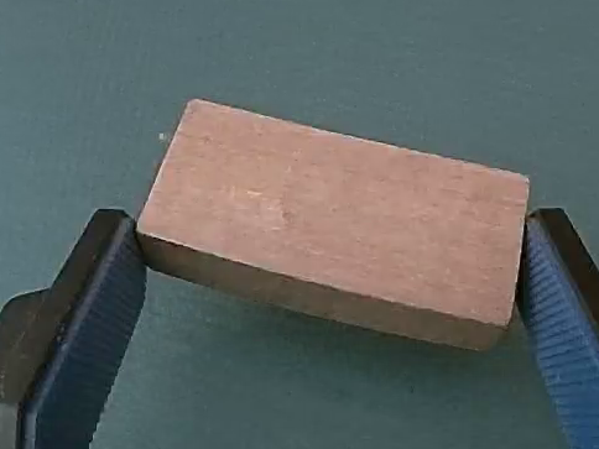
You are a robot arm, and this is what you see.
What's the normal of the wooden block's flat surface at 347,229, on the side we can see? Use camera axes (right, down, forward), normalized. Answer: (-0.05, -0.39, -0.92)
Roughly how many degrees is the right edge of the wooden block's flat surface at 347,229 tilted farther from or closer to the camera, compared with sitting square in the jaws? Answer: closer to the camera by 1 degree
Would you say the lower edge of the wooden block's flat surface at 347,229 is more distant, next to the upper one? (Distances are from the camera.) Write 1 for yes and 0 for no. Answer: 0
